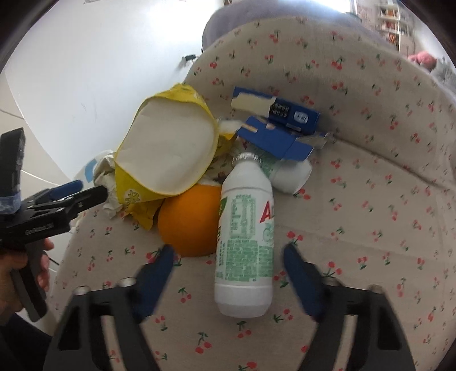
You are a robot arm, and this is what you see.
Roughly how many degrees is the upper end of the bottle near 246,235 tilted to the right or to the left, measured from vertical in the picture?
right by 1 degree
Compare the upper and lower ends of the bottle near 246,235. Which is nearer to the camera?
lower
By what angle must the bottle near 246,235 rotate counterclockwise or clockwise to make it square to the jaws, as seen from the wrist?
turn it CCW by 4 degrees
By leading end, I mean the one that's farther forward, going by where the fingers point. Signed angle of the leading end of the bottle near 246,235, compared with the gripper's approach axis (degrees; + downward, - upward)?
-51
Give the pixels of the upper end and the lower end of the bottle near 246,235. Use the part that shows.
247,152 and 243,317
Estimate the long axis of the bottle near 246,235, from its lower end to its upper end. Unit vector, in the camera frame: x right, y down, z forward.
[0.05, -0.87, 0.49]
